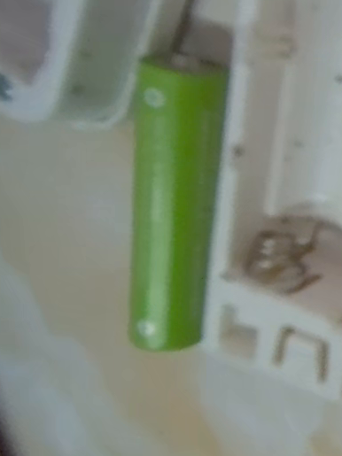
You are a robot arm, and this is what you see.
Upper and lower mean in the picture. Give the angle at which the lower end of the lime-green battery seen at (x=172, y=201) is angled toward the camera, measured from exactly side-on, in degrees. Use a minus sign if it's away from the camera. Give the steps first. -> Ends: lower (x=163, y=350); upper (x=182, y=55)
Axis, upper to lower (right, down, forward): x=-0.03, y=0.91, z=0.42
Result: -24
